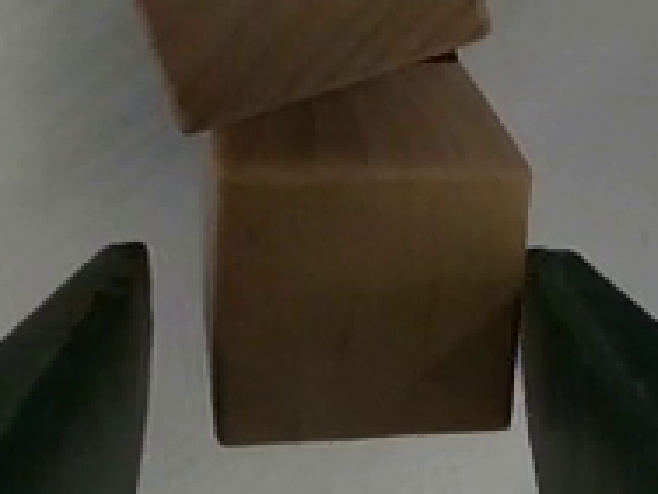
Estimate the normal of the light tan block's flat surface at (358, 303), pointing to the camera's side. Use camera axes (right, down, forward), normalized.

(-0.01, 0.48, -0.88)

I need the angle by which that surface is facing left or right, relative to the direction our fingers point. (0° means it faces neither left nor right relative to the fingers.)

Right by 1 degree.

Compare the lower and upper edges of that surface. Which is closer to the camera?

Upper.

